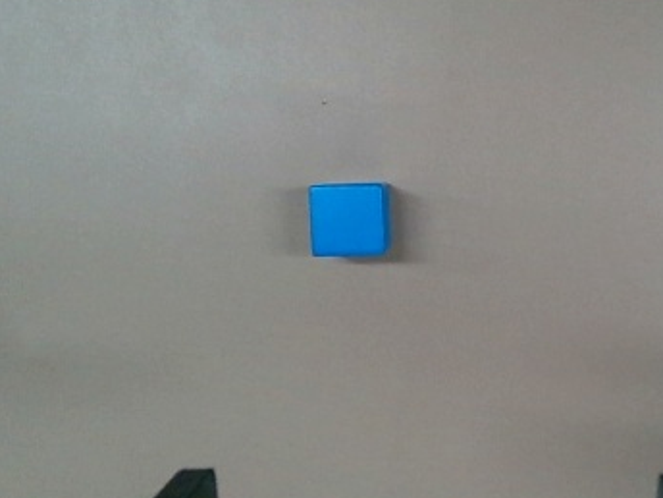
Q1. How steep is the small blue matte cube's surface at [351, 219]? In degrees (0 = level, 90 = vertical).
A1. 5 degrees

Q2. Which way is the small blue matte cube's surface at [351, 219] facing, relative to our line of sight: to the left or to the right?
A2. left

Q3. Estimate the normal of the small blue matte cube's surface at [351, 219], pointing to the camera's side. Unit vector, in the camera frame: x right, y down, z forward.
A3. x=-0.18, y=0.03, z=-0.98

